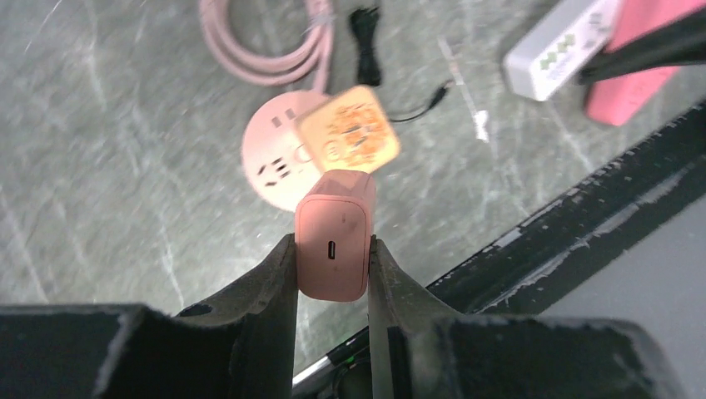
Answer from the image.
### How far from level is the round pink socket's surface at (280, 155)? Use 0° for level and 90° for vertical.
0 degrees

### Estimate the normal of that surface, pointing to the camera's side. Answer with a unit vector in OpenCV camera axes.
x=0.22, y=0.22, z=-0.95

